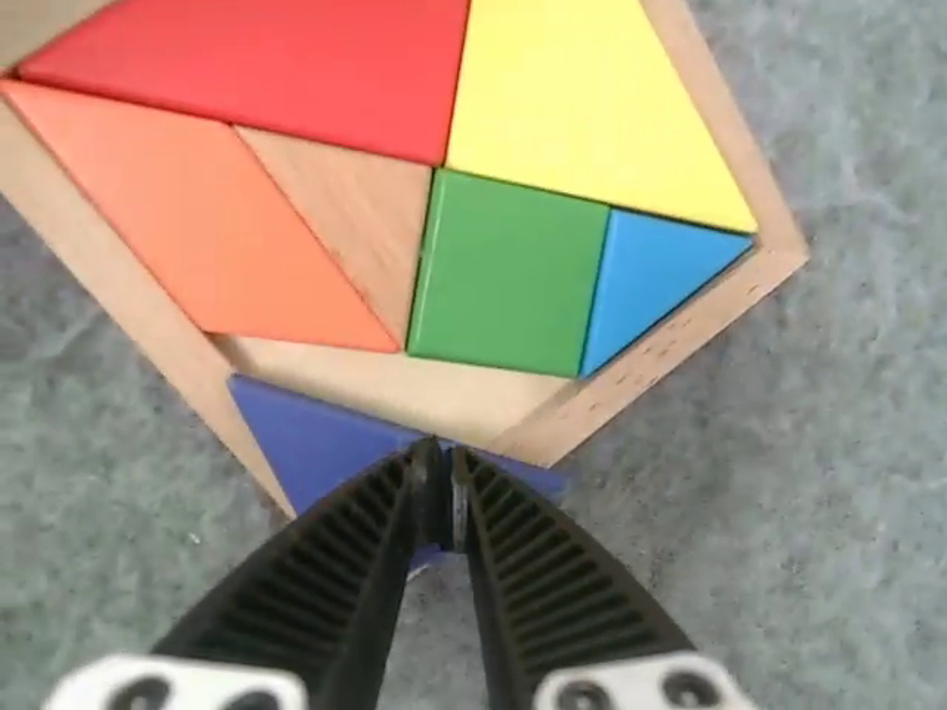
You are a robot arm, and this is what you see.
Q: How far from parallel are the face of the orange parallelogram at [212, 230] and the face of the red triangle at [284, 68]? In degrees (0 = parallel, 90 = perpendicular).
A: 2 degrees
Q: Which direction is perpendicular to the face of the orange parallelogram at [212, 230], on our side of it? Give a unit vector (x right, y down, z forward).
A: [0.25, 0.13, -0.96]
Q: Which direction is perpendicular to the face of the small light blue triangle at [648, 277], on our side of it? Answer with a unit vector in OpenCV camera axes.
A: [0.29, 0.17, -0.94]
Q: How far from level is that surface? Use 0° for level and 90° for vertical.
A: 1 degree
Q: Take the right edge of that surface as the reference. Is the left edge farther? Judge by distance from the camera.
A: no
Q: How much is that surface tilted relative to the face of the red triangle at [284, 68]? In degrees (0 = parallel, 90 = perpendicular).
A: 3 degrees
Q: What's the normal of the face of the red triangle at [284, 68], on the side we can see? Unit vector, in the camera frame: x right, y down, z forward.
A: [0.28, 0.11, -0.95]
